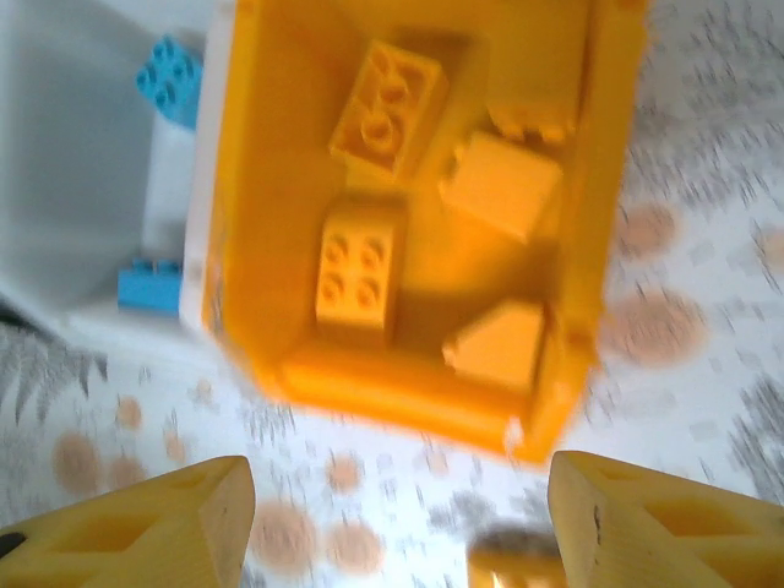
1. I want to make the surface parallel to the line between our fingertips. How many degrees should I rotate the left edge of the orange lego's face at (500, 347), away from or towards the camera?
turn it towards the camera by 19 degrees
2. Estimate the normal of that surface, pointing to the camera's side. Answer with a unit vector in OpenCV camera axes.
[-0.33, 0.00, -0.94]
